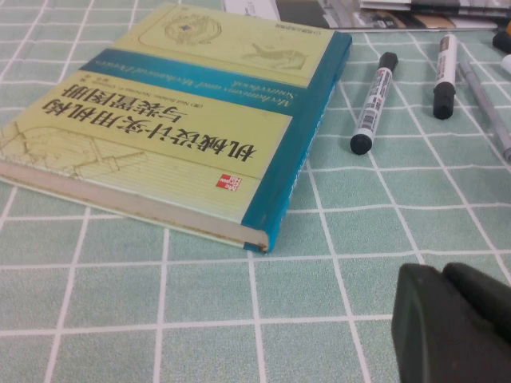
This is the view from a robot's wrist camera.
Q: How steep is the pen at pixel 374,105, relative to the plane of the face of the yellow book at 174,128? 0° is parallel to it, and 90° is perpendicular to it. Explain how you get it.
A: Ends: upper 391,52; lower 357,154
Axis, lower to upper (right, down, forward): x=0.33, y=-0.60, z=0.73
Other normal: x=0.05, y=-0.74, z=-0.68
Result: 2°.
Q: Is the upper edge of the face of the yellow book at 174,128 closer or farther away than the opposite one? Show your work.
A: Normal (right, down, forward): x=0.05, y=-0.74, z=-0.68
Result: Farther away.
